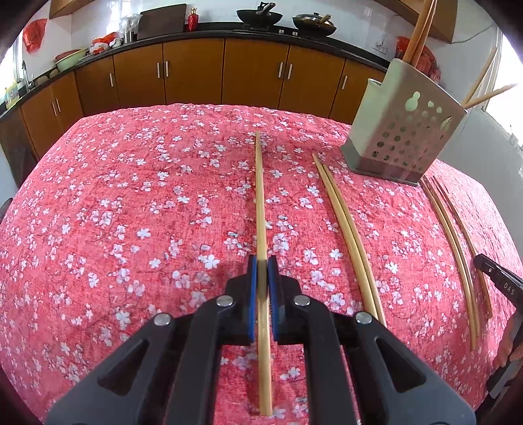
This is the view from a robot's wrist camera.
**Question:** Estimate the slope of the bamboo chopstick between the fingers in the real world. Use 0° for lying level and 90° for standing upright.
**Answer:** 1°

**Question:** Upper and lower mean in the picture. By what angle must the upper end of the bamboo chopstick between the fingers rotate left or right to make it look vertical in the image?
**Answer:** Turn it 2° right

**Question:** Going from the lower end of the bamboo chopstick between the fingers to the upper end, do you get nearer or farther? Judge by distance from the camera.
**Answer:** Farther

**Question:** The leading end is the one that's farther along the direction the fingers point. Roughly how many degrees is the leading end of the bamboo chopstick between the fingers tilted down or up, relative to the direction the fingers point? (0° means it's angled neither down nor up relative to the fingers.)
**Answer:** 37° up

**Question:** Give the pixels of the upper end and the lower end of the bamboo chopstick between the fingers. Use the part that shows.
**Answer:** 258,131 and 266,416

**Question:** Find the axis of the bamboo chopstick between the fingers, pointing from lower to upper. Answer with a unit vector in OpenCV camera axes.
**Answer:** [-0.02, -0.79, 0.61]

